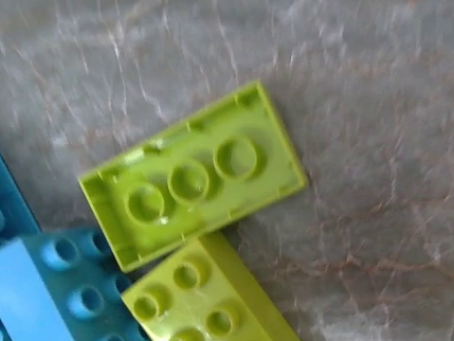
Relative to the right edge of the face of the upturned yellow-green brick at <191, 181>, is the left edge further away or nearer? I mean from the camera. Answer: further away
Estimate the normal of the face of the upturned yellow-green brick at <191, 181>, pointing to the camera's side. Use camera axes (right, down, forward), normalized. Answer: [-0.36, -0.02, -0.93]
